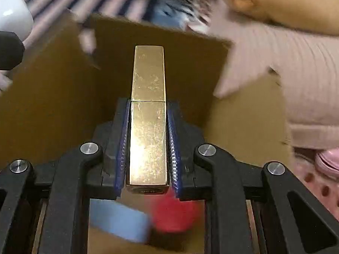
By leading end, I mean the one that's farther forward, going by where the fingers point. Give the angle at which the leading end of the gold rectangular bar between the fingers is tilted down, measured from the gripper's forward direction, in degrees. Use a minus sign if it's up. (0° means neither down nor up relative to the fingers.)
-26

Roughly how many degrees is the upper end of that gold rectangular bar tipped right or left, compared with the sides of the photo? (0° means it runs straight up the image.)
0 deg

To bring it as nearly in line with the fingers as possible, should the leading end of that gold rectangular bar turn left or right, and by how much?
turn it left by 1 deg

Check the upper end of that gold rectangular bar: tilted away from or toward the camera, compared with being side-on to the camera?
away

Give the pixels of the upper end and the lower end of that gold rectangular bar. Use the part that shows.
(147, 46) and (147, 193)

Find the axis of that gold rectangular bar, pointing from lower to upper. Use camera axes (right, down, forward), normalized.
x=-0.06, y=-0.87, z=0.49

